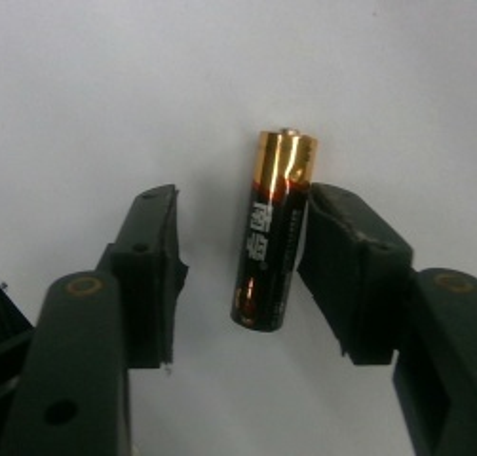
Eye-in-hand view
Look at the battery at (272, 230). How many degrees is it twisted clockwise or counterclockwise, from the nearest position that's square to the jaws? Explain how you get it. Ends: upper (289, 129); lower (256, 330)
Axis, lower to upper (right, down, forward): (0.15, -0.97, -0.17)
Fingers: (-0.06, -0.31, 0.95)
Result: Clockwise by 8 degrees
